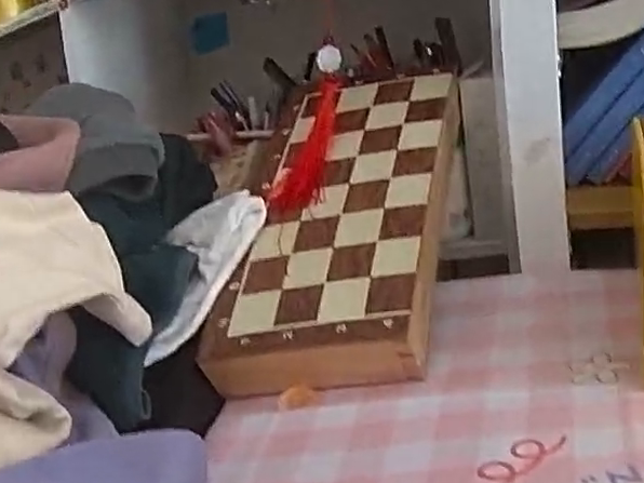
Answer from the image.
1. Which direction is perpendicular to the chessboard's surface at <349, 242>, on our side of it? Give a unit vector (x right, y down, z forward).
[-0.31, -0.69, -0.66]
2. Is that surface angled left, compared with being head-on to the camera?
yes
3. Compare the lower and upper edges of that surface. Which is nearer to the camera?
the lower edge
